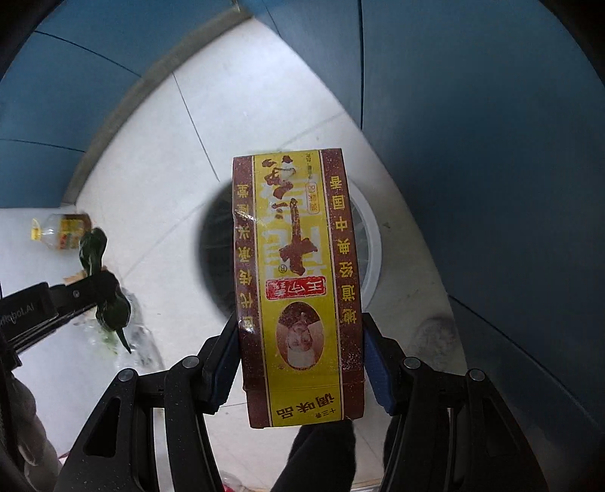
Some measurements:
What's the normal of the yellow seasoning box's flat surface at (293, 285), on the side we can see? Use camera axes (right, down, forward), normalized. [0.01, -0.21, -0.98]
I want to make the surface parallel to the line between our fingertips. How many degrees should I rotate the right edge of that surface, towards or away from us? 0 degrees
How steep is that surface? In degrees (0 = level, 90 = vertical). 21 degrees
